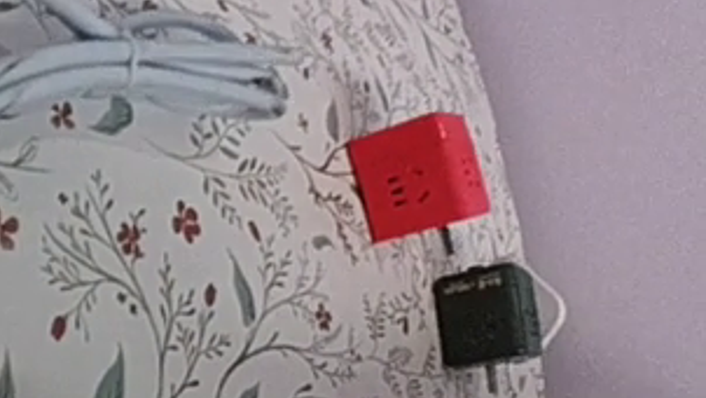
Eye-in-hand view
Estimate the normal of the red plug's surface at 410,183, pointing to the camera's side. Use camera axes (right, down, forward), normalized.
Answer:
(-0.40, 0.07, -0.91)
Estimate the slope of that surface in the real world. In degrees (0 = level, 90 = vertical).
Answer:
90°
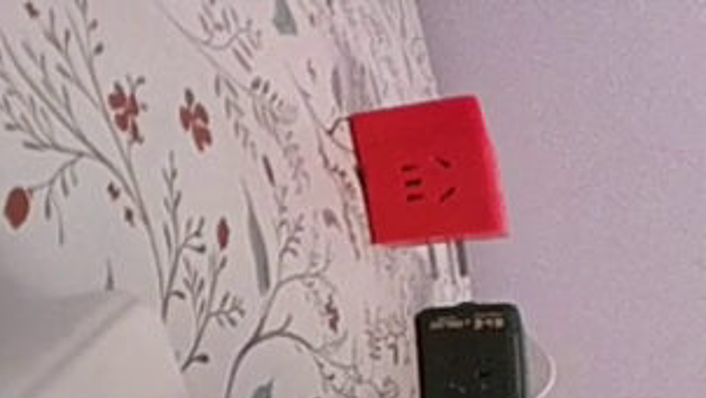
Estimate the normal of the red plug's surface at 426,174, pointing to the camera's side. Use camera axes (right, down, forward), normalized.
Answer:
(-0.25, -0.07, -0.97)
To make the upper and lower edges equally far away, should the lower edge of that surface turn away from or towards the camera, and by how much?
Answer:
turn it away from the camera by 6°
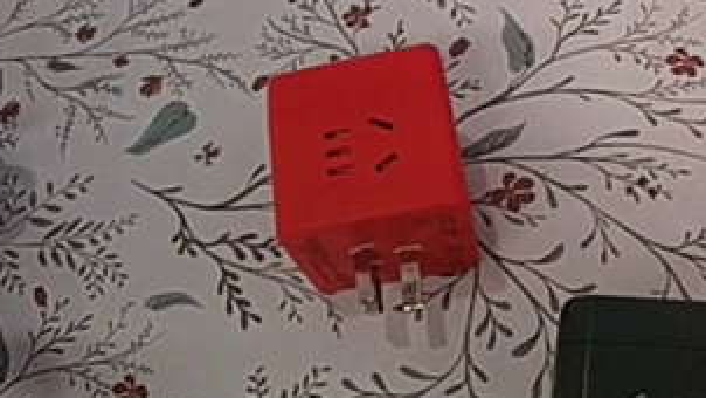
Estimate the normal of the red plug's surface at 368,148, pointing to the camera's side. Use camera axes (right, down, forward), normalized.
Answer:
(-0.20, -0.40, -0.89)
